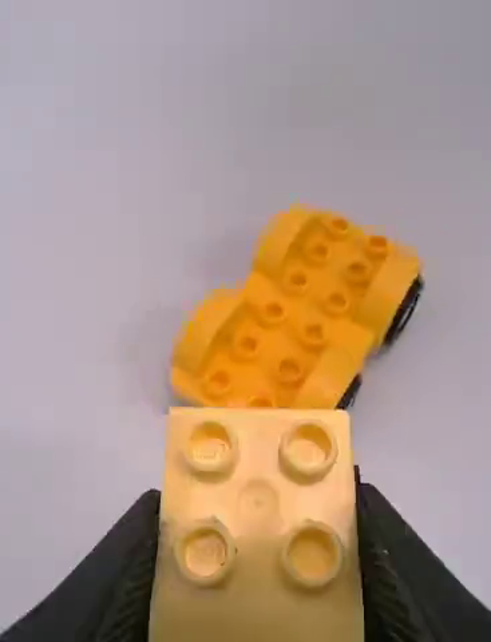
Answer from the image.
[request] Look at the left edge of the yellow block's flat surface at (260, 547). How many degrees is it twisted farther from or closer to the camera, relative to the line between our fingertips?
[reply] 0°
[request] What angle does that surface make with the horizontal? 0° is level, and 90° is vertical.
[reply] 8°
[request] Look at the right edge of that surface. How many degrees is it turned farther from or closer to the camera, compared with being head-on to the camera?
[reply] 0°
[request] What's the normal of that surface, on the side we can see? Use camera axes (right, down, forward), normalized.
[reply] (-0.03, -0.43, -0.90)
